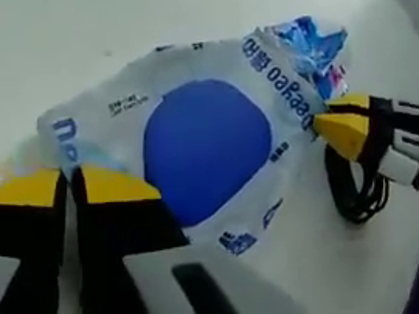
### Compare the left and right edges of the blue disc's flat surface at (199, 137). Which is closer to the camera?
Left

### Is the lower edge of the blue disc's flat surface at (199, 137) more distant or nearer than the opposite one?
Nearer

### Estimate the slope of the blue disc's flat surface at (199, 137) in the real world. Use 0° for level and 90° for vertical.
2°

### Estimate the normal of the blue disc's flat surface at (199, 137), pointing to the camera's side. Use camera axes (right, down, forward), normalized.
(0.67, -0.25, -0.70)

